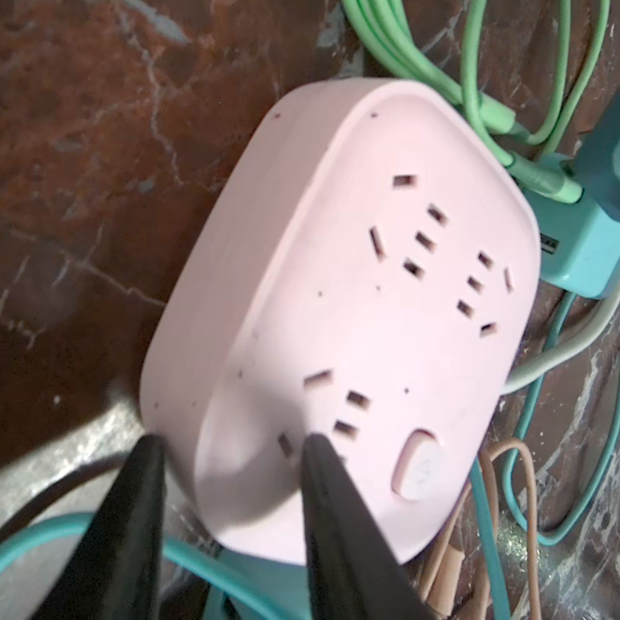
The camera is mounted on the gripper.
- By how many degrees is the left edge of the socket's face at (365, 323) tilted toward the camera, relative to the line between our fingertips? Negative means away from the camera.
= 31
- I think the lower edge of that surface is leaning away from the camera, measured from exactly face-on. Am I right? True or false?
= true
